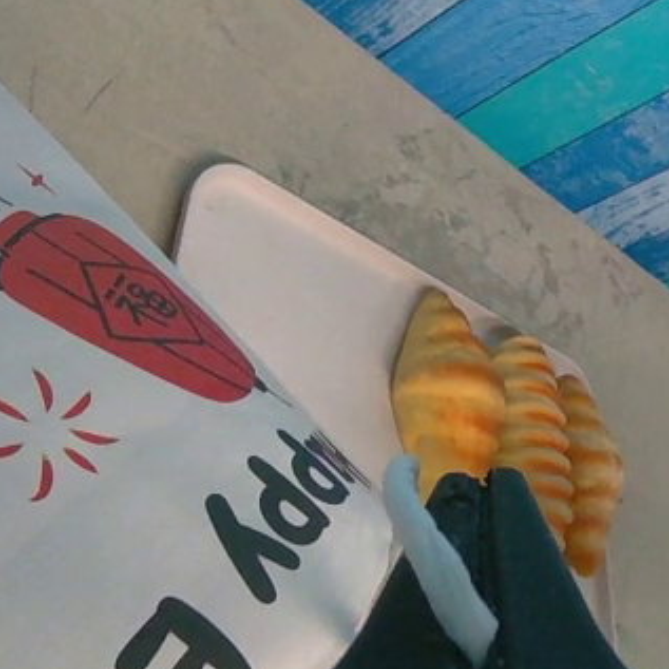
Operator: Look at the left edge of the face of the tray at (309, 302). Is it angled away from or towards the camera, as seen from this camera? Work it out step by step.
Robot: Normal (right, down, forward): x=0.69, y=-0.27, z=-0.67
Result: Towards
